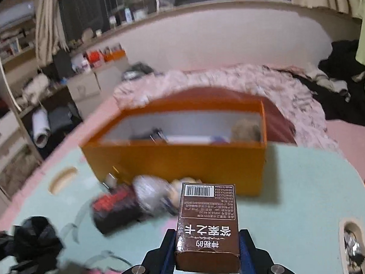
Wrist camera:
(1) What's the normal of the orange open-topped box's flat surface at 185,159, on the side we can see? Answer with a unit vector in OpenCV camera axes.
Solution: x=-0.29, y=0.54, z=-0.79
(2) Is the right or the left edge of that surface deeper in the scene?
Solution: Left
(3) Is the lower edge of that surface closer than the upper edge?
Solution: Nope
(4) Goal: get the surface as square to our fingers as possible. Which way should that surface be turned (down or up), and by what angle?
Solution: Turn it up by 34°
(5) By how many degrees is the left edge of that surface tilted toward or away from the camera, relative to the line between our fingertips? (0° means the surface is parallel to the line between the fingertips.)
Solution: Away by 11°
